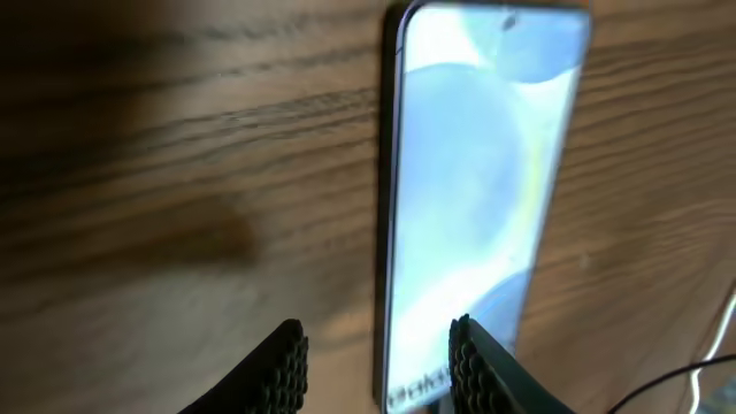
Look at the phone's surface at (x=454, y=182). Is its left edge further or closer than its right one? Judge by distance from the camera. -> closer
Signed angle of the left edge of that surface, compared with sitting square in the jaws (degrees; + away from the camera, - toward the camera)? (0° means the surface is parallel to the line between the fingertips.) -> -28
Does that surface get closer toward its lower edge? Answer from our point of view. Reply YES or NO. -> NO
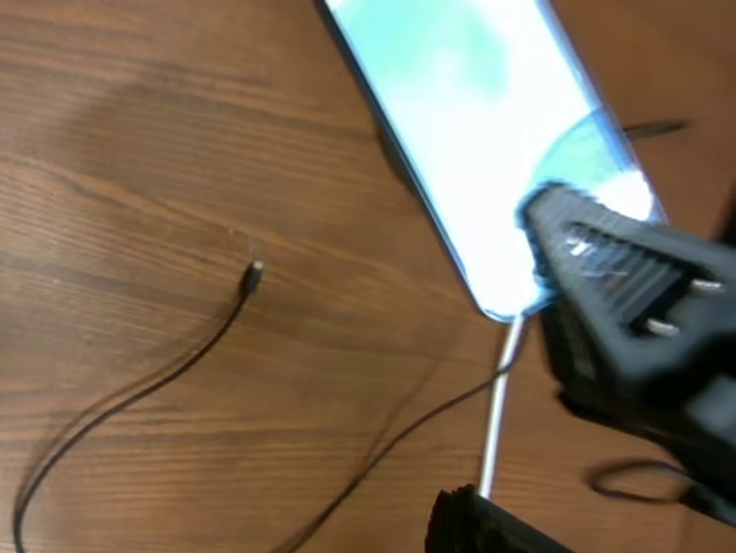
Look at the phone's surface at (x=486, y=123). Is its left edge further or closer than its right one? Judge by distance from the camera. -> closer
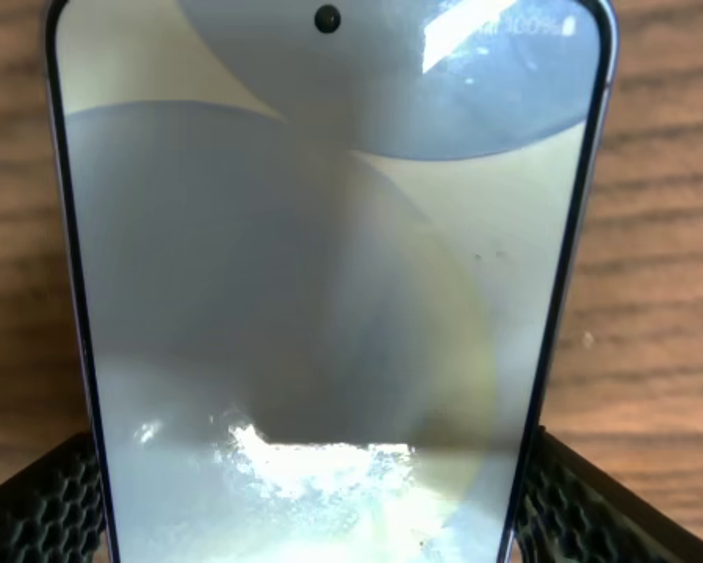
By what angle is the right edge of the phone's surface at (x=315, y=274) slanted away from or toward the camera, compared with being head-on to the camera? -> 0°
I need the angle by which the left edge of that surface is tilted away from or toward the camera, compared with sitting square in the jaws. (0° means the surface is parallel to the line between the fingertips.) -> away by 1°
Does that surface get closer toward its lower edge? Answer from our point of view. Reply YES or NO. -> NO
